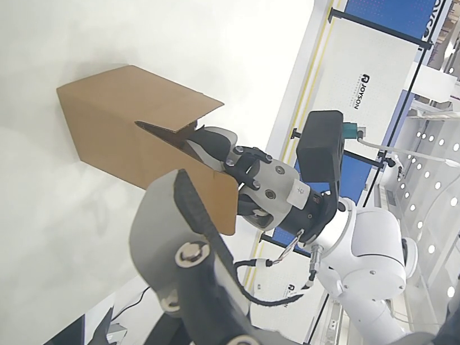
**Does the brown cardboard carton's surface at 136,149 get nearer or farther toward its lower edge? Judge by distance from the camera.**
farther

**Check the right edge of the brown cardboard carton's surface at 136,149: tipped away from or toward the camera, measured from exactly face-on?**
toward

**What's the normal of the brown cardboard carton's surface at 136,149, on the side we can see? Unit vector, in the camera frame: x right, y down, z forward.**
[-0.49, 0.57, -0.66]

